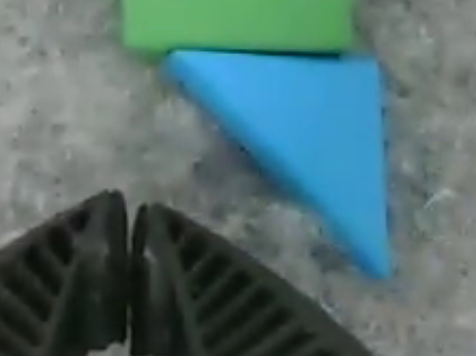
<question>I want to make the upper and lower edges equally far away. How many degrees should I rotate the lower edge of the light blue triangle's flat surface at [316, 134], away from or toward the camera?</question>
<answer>Turn it away from the camera by 5 degrees</answer>
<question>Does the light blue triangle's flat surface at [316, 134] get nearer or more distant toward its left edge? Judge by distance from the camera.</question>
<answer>Nearer</answer>
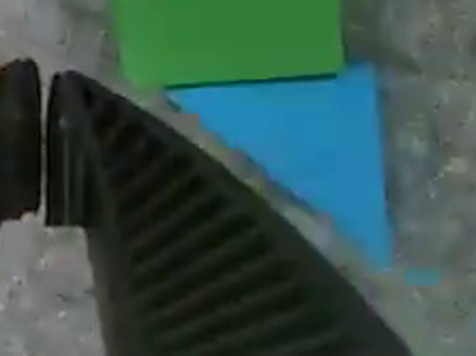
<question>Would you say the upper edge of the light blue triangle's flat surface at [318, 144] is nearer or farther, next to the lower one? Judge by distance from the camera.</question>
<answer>Nearer</answer>
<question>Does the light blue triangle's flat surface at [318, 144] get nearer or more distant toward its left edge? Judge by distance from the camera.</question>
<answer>Nearer</answer>
